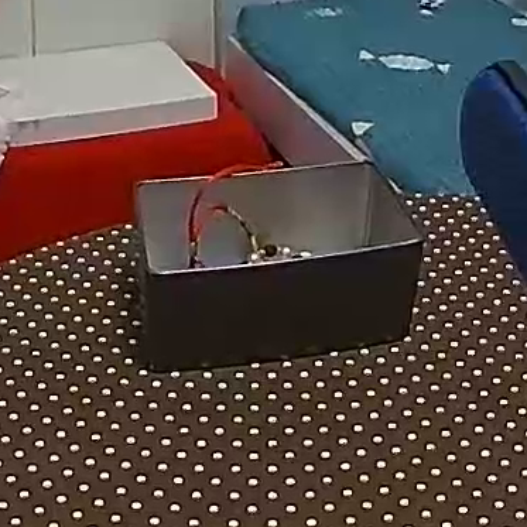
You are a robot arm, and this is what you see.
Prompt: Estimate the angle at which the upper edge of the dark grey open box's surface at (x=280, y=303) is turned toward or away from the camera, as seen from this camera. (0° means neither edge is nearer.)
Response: 39 degrees toward

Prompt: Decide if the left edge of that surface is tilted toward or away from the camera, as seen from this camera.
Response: toward

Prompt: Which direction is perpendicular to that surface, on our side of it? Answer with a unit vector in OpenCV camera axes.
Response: (0.21, 0.57, -0.79)

